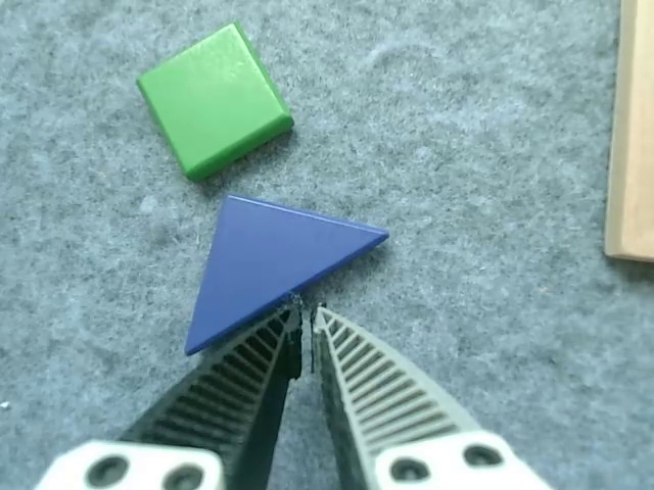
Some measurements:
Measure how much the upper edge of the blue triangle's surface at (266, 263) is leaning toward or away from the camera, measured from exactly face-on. away from the camera by 4°
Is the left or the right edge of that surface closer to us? the right edge
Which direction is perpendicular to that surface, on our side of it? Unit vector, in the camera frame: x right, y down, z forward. [-0.09, -0.11, -0.99]
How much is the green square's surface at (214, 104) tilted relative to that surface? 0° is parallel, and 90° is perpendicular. 0°
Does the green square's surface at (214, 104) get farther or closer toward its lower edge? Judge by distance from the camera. closer
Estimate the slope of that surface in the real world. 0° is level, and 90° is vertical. 0°
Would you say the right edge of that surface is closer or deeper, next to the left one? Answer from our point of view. closer
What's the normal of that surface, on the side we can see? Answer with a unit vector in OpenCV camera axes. [-0.09, -0.11, -0.99]
